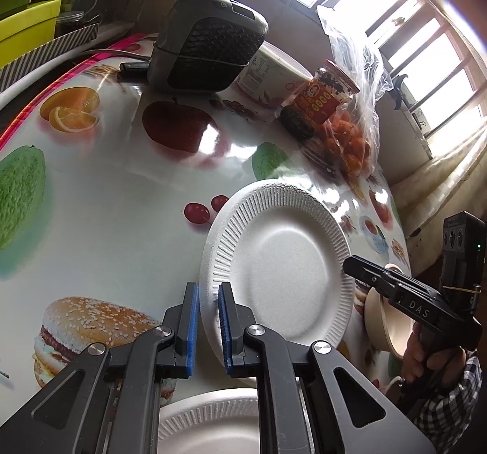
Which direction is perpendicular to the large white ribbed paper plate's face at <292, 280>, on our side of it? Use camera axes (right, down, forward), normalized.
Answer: x=0.48, y=-0.30, z=-0.82
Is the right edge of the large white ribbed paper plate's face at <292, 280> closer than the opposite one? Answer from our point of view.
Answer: no
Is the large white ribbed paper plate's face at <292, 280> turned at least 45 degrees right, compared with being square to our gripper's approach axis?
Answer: no
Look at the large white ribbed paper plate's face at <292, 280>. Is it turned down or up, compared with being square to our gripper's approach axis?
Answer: up
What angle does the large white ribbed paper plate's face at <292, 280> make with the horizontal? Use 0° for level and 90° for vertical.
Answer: 6 degrees
